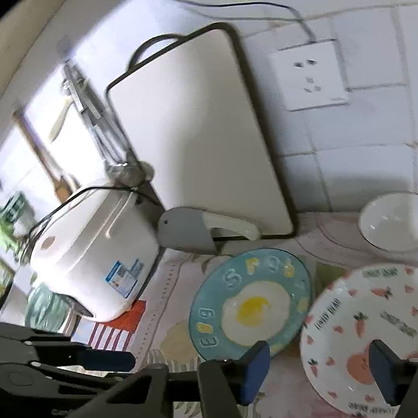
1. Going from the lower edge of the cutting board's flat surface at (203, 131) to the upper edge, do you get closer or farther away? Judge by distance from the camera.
Closer.
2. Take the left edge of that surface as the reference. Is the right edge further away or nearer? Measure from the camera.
Nearer.
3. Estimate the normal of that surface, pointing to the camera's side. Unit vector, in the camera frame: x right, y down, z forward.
(-0.47, 0.60, -0.65)
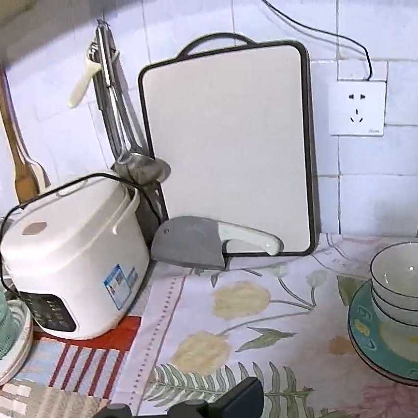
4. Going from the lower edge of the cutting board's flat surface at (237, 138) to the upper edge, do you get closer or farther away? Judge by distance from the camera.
Closer.
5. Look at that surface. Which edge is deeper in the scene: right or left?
The left edge.
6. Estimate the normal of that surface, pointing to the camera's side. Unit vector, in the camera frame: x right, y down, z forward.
(-0.32, 0.44, -0.84)
